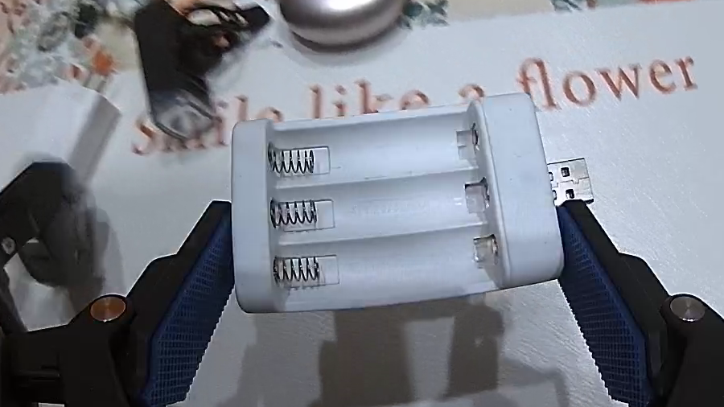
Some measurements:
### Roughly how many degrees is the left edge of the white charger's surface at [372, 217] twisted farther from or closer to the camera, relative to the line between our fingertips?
0°.

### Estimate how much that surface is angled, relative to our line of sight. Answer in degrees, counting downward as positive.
-14

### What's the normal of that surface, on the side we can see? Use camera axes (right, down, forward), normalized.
[-0.06, -0.27, -0.96]

